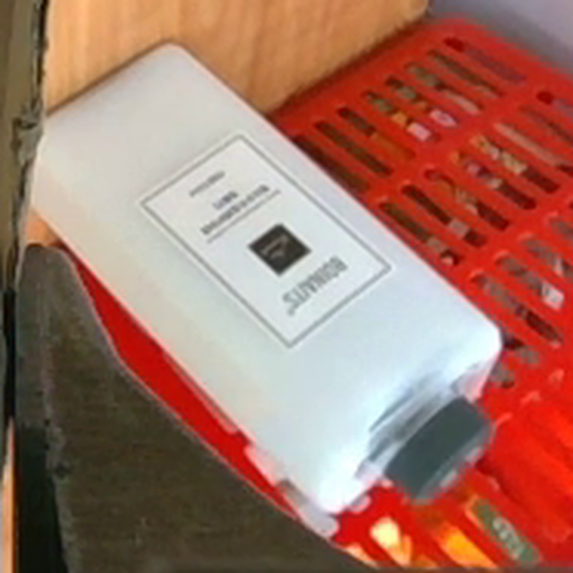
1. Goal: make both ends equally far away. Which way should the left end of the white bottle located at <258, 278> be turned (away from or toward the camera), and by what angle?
Turn it 19 degrees toward the camera.
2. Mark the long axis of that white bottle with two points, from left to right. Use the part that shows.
<71, 96> and <459, 474>
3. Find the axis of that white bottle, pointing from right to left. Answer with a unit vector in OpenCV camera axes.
[-0.69, -0.67, 0.29]
